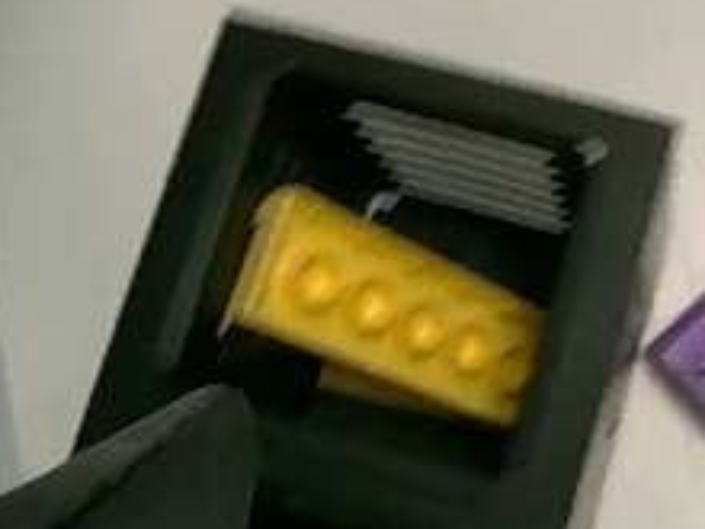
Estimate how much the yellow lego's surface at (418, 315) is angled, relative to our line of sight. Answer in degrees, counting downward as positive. 8
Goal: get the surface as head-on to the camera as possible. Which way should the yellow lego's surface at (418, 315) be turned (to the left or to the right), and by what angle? turn it left by 30 degrees
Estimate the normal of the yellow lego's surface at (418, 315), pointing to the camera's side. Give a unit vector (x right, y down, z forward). x=0.45, y=0.08, z=-0.89
